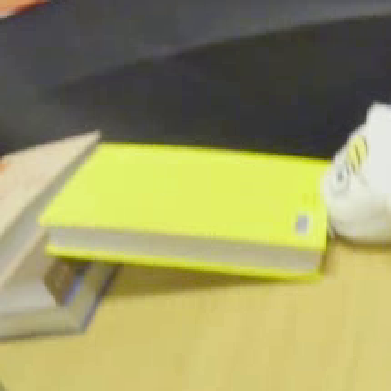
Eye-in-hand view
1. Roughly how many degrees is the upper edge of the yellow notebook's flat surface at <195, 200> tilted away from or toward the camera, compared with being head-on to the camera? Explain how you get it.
Normal (right, down, forward): x=0.00, y=-0.82, z=-0.57
Result: away from the camera by 55°
